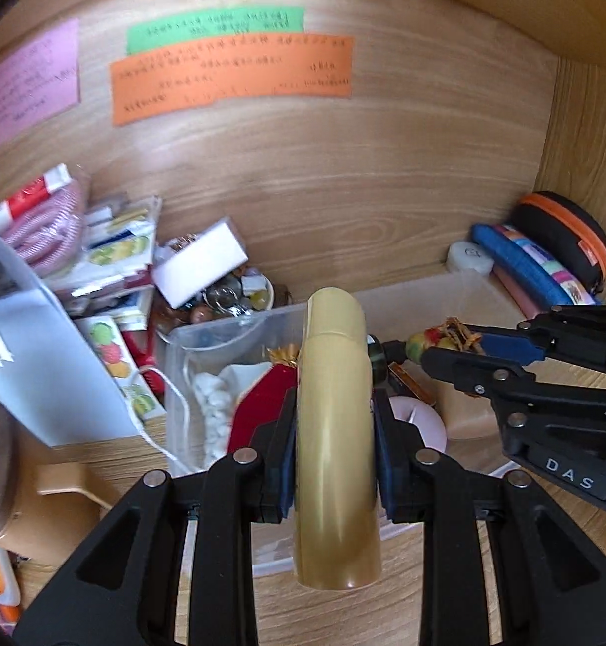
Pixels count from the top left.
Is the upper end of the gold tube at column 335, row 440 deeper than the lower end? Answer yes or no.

Yes.

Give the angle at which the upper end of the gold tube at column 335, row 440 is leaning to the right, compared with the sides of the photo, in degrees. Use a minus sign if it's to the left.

-1

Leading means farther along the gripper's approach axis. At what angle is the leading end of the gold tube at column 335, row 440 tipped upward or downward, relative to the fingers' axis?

41 deg upward.

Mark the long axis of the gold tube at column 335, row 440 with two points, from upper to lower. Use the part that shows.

column 332, row 287 and column 339, row 590

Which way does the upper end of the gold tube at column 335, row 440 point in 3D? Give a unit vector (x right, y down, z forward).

[0.04, -0.84, 0.55]

